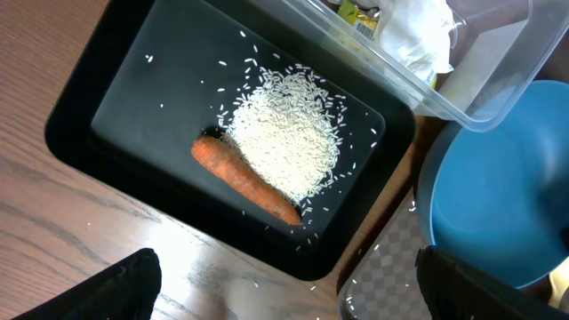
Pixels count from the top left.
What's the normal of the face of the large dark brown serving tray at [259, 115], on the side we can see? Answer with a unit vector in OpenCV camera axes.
x=0.10, y=0.14, z=-0.99
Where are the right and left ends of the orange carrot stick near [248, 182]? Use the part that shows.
[300, 224] and [195, 140]
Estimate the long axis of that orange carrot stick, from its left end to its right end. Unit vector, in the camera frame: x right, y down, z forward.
x=0.71, y=0.62, z=0.32
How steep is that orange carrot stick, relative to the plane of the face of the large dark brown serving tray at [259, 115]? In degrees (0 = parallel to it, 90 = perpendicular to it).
9°
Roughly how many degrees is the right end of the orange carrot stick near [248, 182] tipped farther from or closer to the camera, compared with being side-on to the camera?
17° farther from the camera
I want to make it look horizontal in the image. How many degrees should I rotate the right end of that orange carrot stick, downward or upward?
turn it 38° upward
